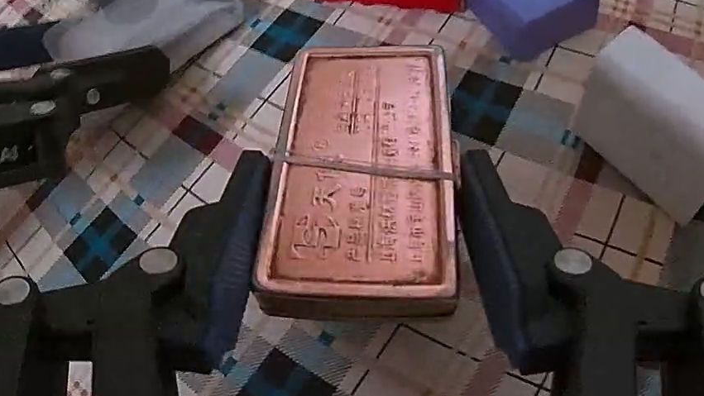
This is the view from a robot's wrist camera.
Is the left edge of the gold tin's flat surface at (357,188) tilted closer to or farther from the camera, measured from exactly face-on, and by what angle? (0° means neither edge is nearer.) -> Farther from the camera by 6°.
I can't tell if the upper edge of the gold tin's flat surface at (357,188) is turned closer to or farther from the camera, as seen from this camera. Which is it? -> Farther from the camera.
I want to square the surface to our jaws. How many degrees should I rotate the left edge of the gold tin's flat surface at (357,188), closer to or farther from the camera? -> Turn it closer to the camera by 5°.
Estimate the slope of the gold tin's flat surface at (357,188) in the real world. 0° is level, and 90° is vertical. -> 6°.
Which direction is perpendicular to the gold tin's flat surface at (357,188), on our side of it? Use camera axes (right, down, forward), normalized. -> (-0.10, -0.49, -0.87)
